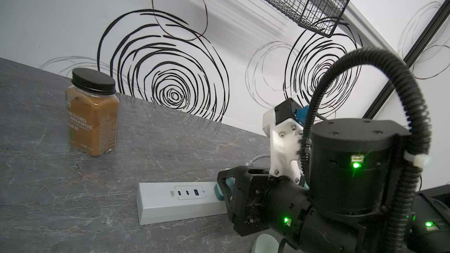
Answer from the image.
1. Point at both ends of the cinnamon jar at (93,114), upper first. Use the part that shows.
(94,69) and (91,156)
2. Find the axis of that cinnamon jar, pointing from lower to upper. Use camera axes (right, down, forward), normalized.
[0.35, -0.87, -0.34]
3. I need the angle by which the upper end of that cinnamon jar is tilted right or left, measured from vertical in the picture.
2° right
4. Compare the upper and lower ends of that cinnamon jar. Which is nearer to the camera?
the upper end
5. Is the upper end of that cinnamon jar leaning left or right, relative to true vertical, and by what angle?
1° right
